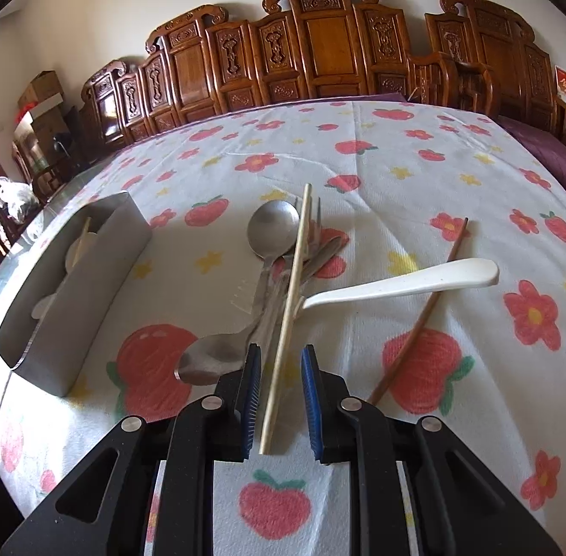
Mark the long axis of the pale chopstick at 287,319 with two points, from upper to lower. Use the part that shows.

310,183 and 262,454

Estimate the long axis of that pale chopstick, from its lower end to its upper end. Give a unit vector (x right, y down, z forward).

(0.17, -0.84, 0.52)

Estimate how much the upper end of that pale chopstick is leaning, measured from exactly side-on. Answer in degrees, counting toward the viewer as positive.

-31

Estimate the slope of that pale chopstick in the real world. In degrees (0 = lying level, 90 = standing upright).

6°

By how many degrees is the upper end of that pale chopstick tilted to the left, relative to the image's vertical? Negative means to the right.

-10

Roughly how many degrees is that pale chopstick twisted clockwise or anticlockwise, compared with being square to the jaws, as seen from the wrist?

clockwise by 14°

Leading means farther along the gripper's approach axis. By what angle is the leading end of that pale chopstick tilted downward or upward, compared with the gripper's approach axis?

up by 46°

